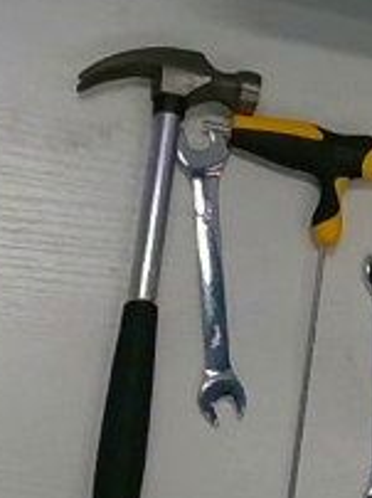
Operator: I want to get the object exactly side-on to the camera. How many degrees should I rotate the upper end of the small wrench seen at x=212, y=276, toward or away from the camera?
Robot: turn it toward the camera by 14°
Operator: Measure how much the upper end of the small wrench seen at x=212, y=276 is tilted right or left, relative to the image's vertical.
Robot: left by 4°
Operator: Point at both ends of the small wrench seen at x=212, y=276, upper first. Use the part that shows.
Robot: x=200, y=124 and x=223, y=424
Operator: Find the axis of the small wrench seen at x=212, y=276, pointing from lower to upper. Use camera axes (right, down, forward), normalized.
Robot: x=-0.07, y=-0.96, z=0.26
